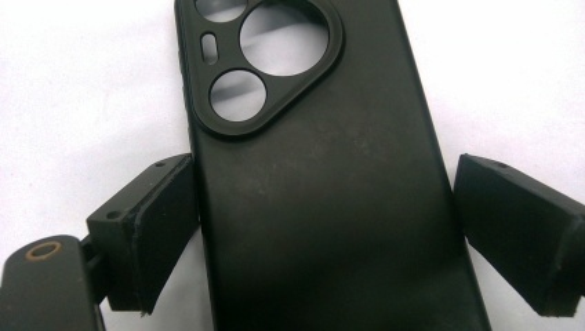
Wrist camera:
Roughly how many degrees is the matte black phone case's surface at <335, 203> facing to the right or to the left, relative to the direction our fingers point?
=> Left by 2 deg
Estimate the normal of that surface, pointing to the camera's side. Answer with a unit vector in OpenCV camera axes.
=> (-0.03, -0.17, -0.98)
